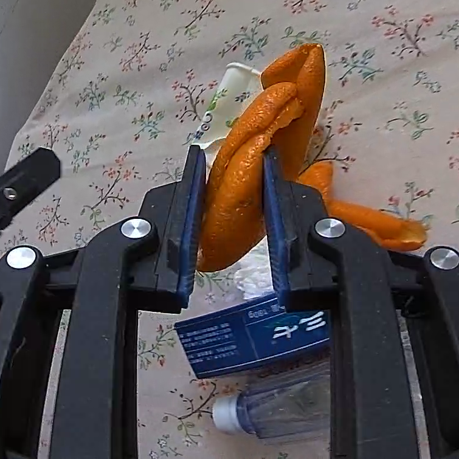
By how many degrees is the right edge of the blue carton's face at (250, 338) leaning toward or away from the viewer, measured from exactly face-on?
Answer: 22 degrees toward
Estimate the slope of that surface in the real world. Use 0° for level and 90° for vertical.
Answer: 2 degrees
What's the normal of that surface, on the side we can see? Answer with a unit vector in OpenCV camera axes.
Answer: (-0.41, -0.14, -0.90)
